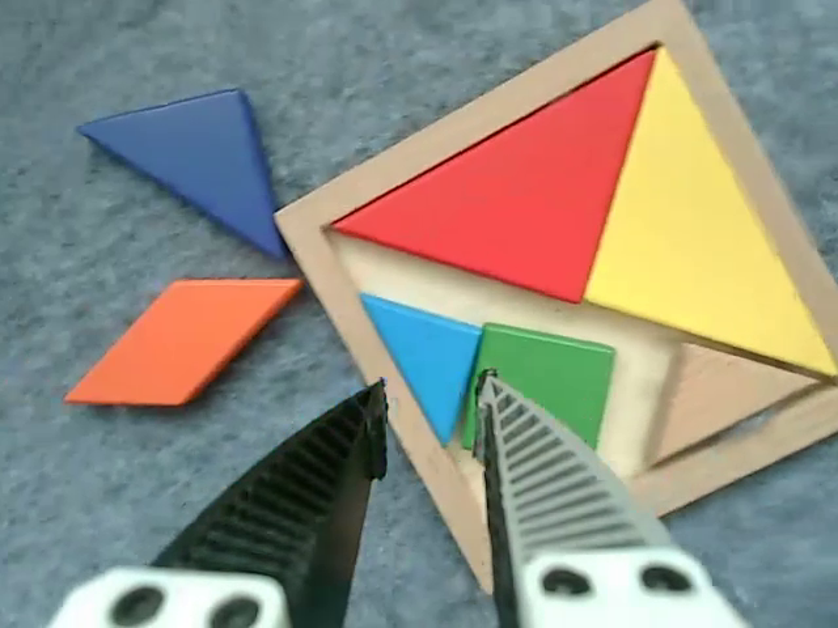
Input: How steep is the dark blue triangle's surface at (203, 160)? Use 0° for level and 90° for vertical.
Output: 2°
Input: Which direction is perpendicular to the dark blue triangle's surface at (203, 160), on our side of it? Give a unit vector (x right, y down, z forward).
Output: (-0.02, 0.06, -1.00)
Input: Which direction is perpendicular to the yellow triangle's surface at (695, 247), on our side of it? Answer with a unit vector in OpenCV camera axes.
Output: (-0.04, 0.05, -1.00)
